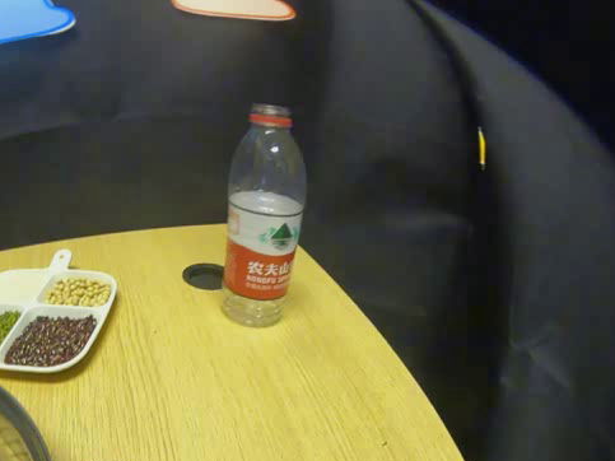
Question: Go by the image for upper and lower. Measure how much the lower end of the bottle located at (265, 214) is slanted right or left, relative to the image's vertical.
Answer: 5 deg left

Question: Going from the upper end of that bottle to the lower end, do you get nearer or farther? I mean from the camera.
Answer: farther

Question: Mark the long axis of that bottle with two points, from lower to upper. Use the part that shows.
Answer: (250, 325) and (267, 104)

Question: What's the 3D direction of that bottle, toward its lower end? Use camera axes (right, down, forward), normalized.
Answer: [-0.17, 0.96, 0.21]

